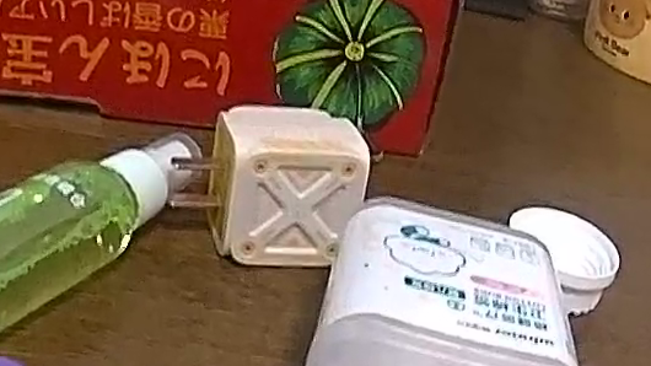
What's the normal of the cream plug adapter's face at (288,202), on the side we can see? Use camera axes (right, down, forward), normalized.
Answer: [0.27, 0.43, -0.86]
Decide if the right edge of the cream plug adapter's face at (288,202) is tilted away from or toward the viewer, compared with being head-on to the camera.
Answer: Away
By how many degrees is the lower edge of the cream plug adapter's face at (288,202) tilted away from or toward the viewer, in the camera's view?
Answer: 28° away
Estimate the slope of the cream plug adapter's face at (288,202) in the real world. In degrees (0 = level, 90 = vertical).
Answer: 87°
